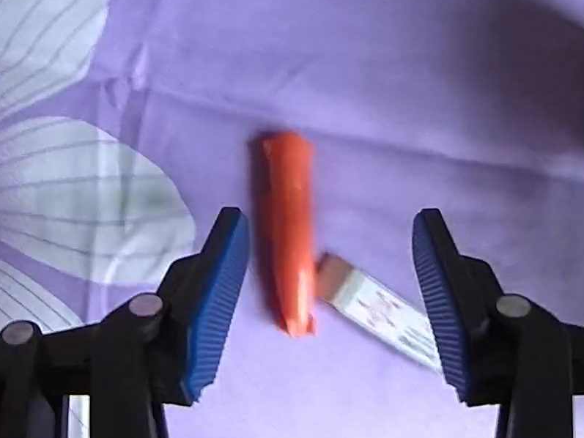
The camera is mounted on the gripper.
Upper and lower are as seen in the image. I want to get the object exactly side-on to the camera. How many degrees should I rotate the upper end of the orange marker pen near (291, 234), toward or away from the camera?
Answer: Turn it away from the camera by 2 deg.
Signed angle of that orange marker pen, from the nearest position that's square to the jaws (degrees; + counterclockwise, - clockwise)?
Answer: 3
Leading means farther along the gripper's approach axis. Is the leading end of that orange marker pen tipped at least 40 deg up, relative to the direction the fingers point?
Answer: Yes.
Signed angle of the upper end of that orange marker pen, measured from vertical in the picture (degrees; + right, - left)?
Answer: -3
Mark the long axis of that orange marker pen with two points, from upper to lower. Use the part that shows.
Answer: (287, 132) and (297, 336)
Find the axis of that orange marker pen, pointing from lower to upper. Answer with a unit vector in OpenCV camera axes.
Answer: (-0.04, -1.00, 0.00)
